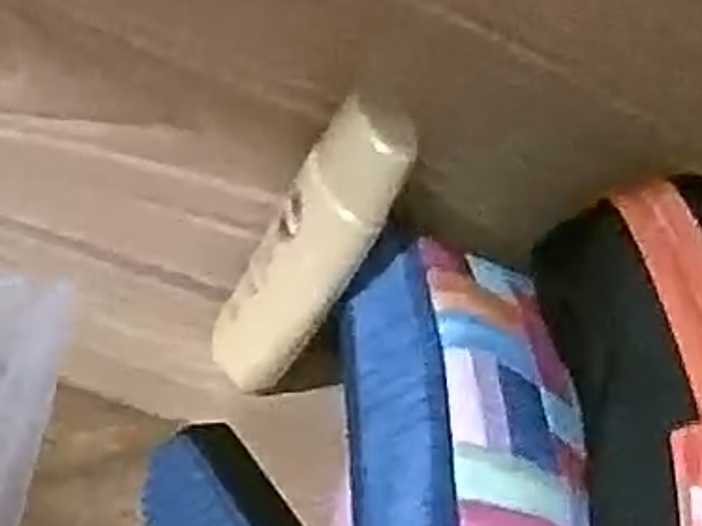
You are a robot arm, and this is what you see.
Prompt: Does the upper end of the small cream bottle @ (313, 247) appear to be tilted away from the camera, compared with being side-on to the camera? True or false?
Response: false

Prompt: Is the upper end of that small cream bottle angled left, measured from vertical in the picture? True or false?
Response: false

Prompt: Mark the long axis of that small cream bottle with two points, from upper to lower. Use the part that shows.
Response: (388, 105) and (232, 386)

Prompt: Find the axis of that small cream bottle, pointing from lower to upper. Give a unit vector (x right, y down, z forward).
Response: x=0.45, y=-0.74, z=-0.49

